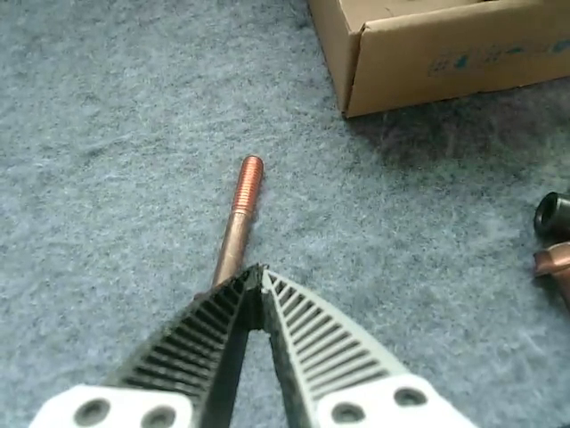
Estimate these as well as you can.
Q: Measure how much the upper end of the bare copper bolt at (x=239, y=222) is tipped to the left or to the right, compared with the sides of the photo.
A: 14° to the right
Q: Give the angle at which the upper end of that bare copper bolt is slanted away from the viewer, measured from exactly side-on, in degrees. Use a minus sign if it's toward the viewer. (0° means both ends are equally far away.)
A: 24
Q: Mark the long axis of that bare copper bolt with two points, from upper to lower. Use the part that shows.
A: (x=255, y=156) and (x=222, y=289)
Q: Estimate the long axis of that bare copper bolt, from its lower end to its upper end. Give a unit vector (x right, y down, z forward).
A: (0.17, -0.88, 0.44)
